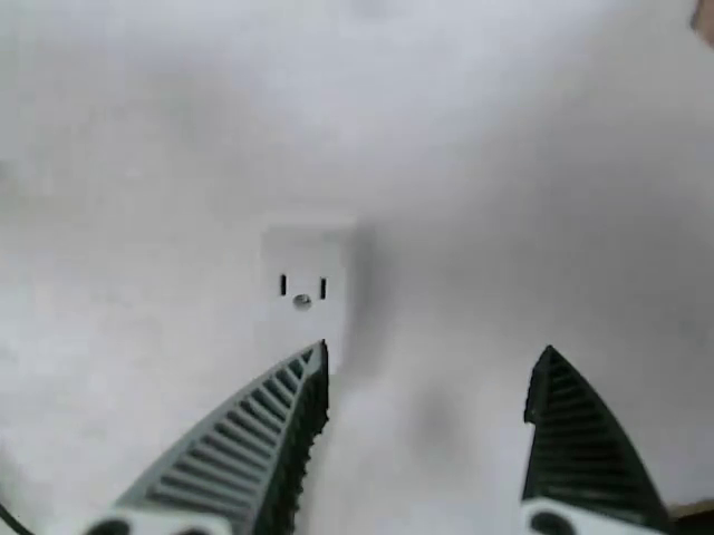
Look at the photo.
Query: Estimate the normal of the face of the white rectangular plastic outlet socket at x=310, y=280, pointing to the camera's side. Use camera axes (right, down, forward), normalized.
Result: x=-0.09, y=0.32, z=-0.94
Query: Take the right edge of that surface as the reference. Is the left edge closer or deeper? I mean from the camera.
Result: Deeper
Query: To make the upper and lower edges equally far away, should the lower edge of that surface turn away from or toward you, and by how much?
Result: Turn it toward me by 20 degrees
